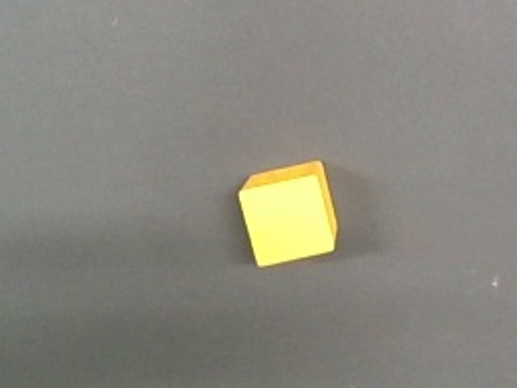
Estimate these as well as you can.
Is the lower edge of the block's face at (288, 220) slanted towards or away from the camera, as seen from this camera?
Away.

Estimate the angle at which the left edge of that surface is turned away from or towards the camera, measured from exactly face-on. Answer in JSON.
{"direction": "away", "degrees": 3}

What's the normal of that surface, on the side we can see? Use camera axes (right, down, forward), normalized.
(-0.08, 0.19, -0.98)

